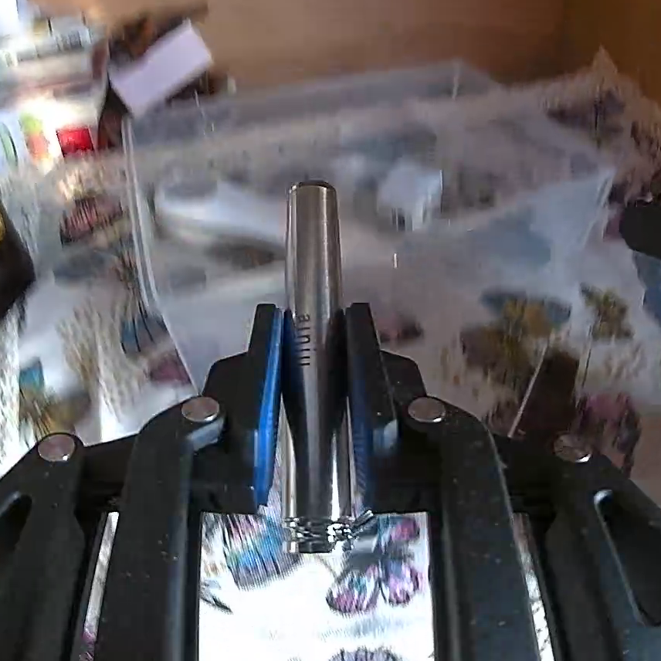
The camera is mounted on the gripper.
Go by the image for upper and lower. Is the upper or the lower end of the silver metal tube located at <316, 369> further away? Upper.
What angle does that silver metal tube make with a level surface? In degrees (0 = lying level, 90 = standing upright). 16 degrees.
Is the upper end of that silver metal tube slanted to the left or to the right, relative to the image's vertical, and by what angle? 1 degree left.
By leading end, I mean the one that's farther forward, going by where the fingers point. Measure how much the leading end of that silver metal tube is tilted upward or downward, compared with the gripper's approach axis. 40 degrees up.
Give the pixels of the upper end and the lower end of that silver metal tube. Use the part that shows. <314, 182> and <318, 552>
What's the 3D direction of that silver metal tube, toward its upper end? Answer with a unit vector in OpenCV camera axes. x=-0.02, y=-0.94, z=0.33
